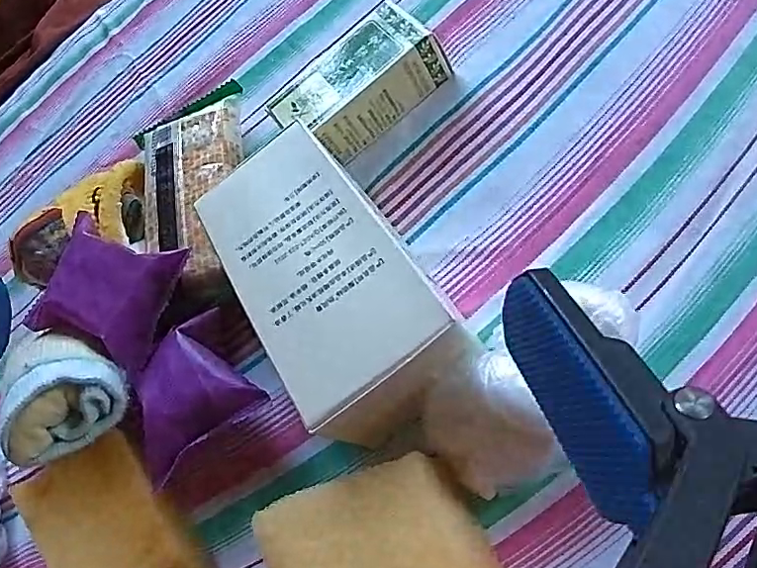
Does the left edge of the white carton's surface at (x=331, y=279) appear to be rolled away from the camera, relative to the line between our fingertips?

yes

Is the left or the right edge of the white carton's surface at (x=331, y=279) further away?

left

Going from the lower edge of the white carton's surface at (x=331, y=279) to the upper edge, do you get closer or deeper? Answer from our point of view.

deeper

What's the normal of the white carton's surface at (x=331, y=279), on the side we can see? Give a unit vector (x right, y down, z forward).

[-0.35, -0.33, -0.88]

